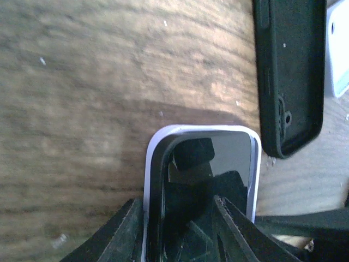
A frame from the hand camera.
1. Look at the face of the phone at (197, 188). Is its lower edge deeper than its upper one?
Yes
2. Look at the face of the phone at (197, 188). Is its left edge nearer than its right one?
Yes
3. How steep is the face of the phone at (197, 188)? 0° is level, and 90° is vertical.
2 degrees
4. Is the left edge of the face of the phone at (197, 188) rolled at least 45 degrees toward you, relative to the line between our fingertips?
No
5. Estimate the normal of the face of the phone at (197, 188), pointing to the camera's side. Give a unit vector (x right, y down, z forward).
[0.58, 0.08, -0.81]
